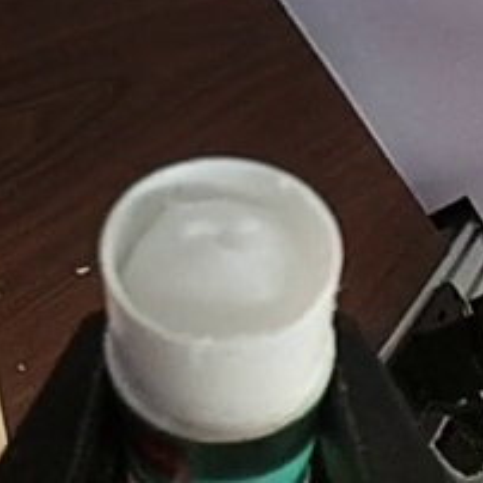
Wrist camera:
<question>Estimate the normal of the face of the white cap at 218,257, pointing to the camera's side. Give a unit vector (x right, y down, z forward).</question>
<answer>(-0.02, -0.52, -0.86)</answer>
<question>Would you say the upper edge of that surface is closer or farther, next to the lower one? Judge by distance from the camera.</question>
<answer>farther</answer>
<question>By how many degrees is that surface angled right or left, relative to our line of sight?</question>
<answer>left by 3 deg</answer>
